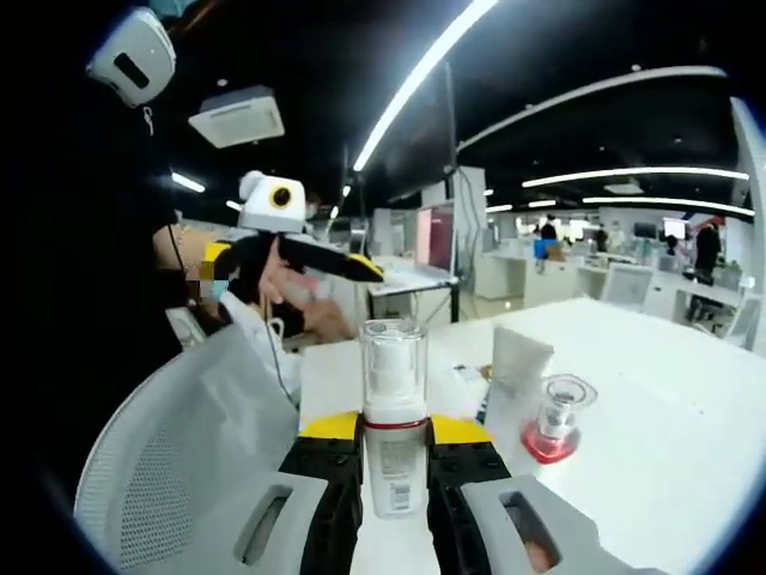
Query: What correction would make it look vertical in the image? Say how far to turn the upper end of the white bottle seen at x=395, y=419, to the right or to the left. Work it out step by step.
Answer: Ends: upper x=389, y=319; lower x=402, y=517
Result: Turn it right by 4 degrees
